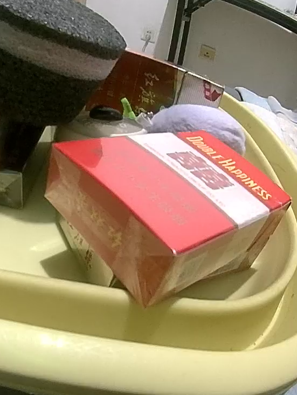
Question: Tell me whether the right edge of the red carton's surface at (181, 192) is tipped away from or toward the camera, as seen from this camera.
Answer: away from the camera

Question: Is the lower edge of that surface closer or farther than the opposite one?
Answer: closer

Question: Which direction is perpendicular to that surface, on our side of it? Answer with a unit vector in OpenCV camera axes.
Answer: x=0.33, y=-0.78, z=-0.53

